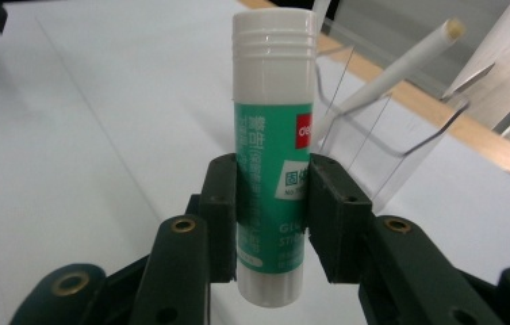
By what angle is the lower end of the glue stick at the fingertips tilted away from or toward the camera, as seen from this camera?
Away by 18 degrees.
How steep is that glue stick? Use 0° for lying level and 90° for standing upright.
56 degrees.
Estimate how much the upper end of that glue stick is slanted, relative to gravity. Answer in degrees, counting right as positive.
-17
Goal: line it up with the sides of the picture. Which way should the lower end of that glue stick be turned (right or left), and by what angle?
Turn it right by 1 degree.
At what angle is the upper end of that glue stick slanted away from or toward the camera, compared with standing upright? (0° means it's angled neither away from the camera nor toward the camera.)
Away by 31 degrees.
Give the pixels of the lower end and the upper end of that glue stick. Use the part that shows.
(270,307) and (274,9)
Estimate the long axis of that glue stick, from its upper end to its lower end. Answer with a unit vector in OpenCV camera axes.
x=0.00, y=0.97, z=0.26
